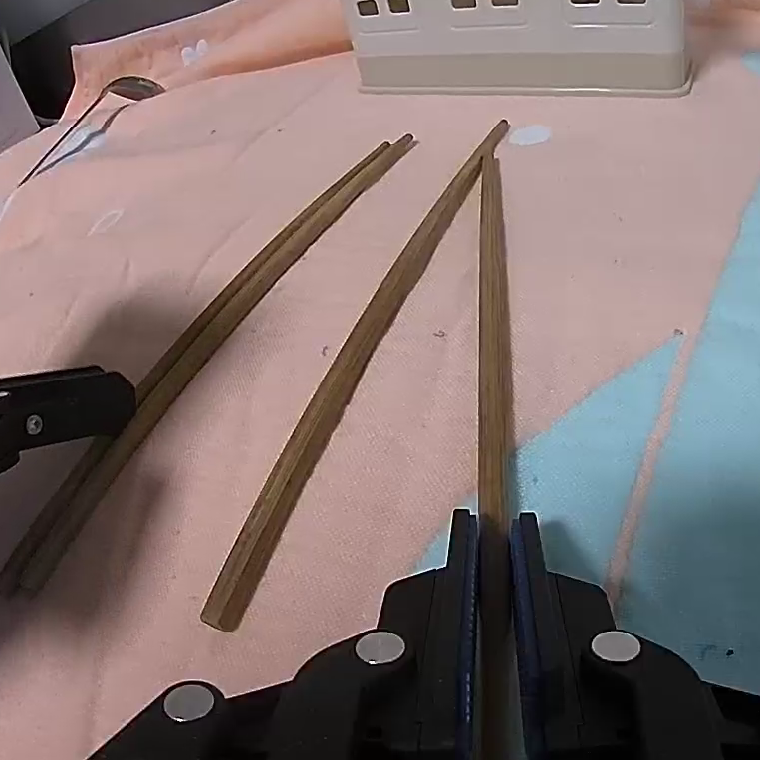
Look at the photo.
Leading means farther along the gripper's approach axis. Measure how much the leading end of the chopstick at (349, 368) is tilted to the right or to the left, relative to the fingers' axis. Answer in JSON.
{"direction": "right", "degrees": 21}

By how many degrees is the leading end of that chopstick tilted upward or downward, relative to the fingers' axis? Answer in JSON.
{"direction": "up", "degrees": 35}

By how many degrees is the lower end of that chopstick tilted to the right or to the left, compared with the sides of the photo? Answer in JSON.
{"direction": "left", "degrees": 30}

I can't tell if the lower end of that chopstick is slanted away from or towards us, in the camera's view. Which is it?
towards

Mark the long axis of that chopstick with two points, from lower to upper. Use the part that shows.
(212, 626) and (503, 119)

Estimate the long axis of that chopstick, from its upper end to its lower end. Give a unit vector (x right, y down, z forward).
(-0.39, 0.74, -0.55)

